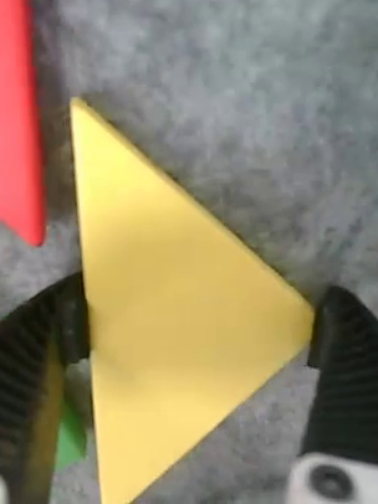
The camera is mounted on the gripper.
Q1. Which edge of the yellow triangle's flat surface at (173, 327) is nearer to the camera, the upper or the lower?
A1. the upper edge

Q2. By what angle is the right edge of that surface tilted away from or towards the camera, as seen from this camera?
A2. 6° away from the camera

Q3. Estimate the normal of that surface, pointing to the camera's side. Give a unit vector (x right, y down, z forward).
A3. [0.12, 0.45, -0.88]

